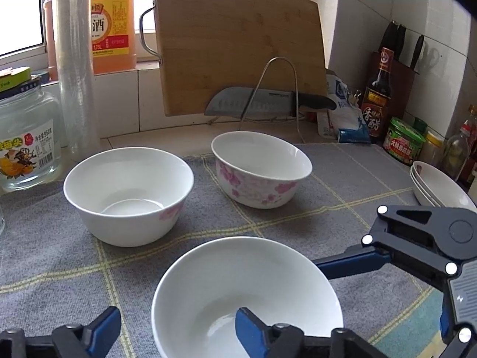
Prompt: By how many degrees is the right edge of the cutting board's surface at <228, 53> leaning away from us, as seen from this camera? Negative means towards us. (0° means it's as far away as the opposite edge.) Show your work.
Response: Normal (right, down, forward): x=0.61, y=0.20, z=-0.77
Result: 37

